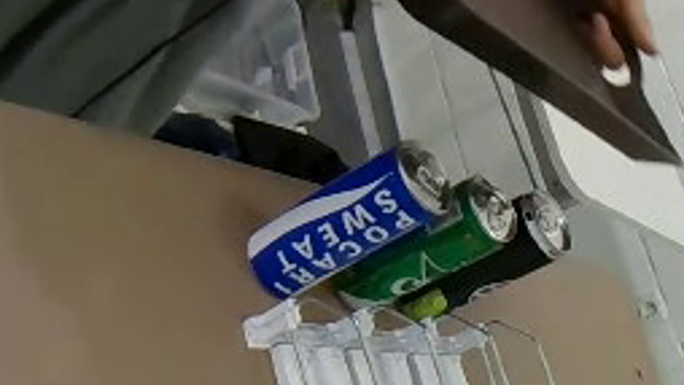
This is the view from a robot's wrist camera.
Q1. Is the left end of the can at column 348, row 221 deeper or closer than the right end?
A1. Deeper

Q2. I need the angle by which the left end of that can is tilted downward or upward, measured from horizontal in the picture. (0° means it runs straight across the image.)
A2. Down by 27 degrees

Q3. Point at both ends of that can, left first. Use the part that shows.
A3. column 254, row 270 and column 443, row 174

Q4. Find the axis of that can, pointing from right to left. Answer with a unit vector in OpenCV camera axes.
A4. (-0.79, 0.40, 0.48)

